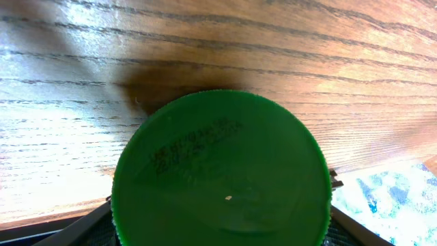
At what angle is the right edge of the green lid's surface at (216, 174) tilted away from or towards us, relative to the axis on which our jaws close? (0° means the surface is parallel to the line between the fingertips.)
away by 3 degrees
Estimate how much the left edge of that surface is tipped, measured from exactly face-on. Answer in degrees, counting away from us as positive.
-2
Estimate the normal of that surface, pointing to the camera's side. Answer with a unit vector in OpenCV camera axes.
(0.04, -0.28, -0.96)
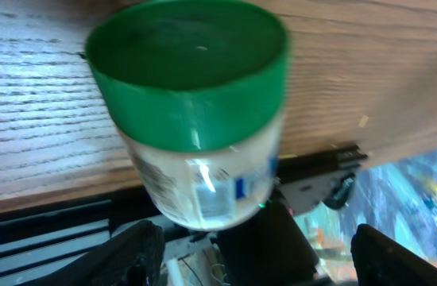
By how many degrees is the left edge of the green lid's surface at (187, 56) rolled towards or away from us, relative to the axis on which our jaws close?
towards by 2 degrees
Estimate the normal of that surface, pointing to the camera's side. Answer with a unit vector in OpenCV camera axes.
(-0.06, -0.62, -0.78)
